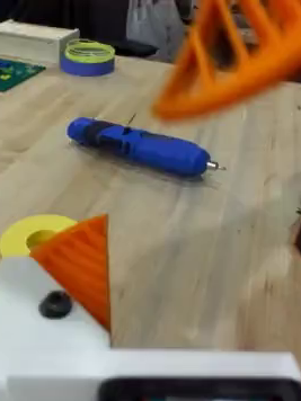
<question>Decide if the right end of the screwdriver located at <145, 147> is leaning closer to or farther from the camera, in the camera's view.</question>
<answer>closer</answer>
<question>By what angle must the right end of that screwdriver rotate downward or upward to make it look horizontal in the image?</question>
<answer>turn it up by 16 deg</answer>
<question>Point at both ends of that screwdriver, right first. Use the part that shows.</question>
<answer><224, 169> and <68, 126></answer>
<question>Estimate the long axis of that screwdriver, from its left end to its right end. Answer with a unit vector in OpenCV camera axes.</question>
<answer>x=0.90, y=0.30, z=-0.31</answer>
